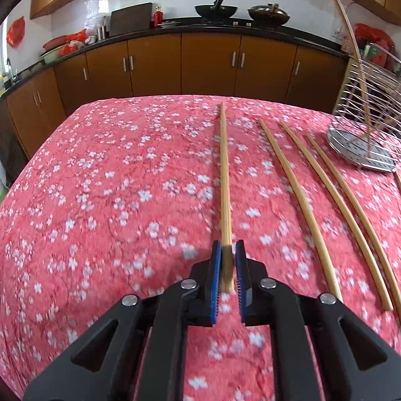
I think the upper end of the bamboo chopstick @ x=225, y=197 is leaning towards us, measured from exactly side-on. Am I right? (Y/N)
N
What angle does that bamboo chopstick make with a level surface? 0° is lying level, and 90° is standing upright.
0 degrees
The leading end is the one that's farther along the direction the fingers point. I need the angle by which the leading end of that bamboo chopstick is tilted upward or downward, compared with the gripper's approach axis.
Up by 36 degrees
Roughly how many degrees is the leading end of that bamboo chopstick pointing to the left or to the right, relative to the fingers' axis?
Left by 2 degrees
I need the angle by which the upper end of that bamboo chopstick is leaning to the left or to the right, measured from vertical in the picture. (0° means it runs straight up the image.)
Left by 2 degrees
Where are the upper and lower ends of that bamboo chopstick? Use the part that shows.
x=222, y=102 and x=228, y=292
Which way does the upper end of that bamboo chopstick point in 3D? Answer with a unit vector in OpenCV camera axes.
[0.06, -0.79, 0.61]
